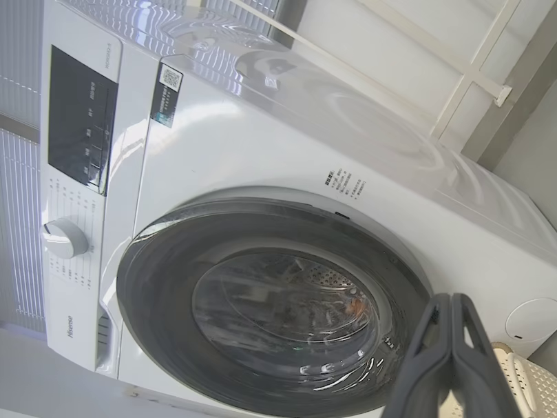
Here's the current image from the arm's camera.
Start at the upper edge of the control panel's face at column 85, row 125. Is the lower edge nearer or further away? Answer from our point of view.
further away
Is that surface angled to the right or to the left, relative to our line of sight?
left
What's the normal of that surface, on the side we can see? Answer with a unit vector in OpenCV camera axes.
[-0.35, 0.34, -0.87]
